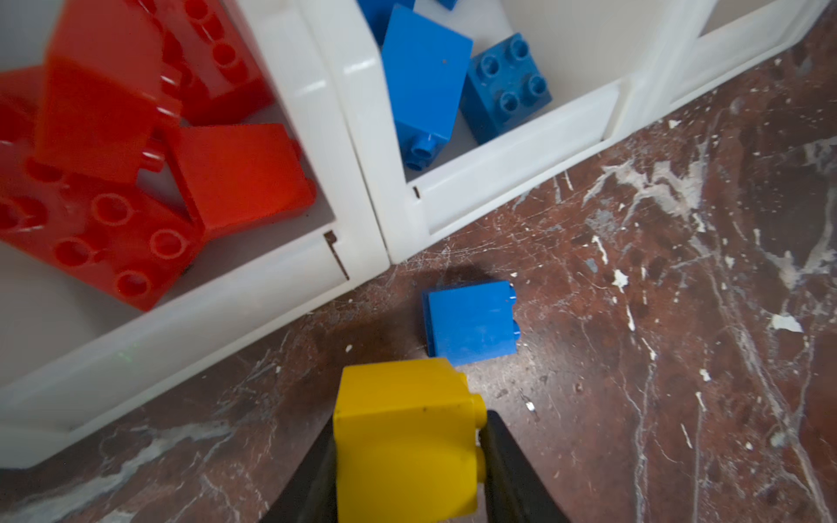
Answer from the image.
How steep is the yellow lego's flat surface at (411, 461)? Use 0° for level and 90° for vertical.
4 deg
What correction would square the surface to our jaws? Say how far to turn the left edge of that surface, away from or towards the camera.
Turn it away from the camera by 8 deg
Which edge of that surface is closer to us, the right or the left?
Left
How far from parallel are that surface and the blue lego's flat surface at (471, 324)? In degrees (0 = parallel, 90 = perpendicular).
4 deg
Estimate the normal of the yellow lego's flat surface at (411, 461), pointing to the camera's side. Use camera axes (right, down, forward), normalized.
[0.15, 0.03, -0.99]
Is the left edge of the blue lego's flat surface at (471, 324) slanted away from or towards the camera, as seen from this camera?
Towards
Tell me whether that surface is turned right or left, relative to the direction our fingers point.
Right
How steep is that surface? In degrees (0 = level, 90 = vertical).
0 deg
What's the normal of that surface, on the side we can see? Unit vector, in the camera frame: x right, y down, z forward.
[0.21, -0.01, -0.98]
